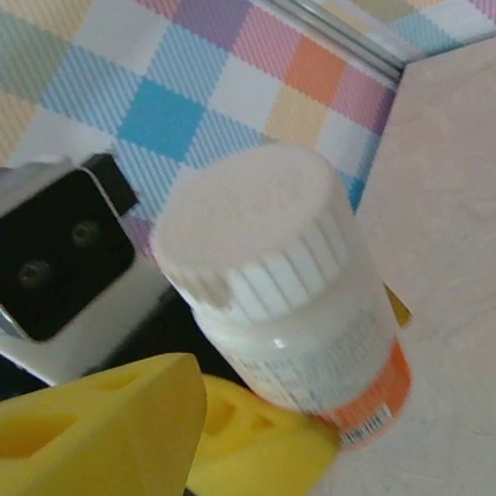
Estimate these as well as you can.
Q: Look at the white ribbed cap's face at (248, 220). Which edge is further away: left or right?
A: Left.
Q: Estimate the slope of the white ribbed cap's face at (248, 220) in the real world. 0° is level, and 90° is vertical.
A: 39 deg.
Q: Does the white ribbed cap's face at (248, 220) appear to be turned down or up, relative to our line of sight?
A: Up.
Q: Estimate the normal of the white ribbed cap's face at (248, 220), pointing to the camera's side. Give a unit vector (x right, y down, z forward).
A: [-0.39, -0.65, -0.65]
